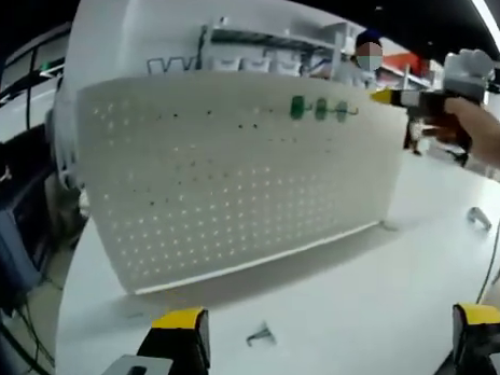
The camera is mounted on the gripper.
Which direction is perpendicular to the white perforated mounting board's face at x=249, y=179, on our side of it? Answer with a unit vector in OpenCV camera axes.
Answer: (0.34, 0.35, -0.87)
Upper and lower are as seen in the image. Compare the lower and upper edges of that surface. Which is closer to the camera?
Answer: The upper edge.
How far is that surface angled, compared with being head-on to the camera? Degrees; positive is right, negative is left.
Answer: 21
